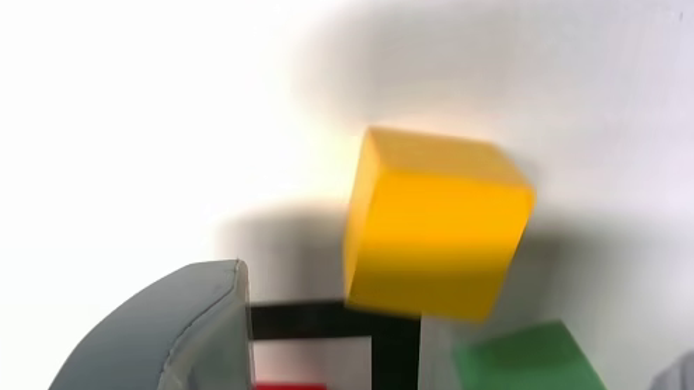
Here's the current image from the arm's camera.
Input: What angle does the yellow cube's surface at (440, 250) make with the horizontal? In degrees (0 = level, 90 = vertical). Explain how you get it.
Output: Normal (right, down, forward): (0.05, 0.38, -0.92)
Up: (0.05, 0.36, -0.93)
Result: 1°
